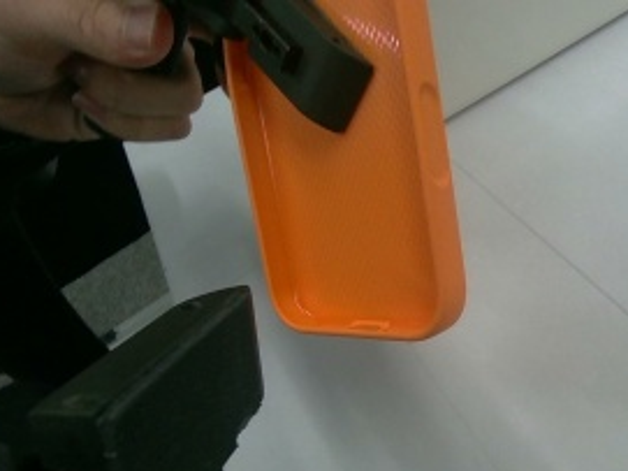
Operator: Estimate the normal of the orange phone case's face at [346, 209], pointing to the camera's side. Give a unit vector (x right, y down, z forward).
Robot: (-0.75, 0.16, -0.64)
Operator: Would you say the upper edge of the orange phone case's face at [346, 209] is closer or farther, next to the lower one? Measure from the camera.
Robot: Closer.
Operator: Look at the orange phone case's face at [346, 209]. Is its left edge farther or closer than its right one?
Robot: Farther.
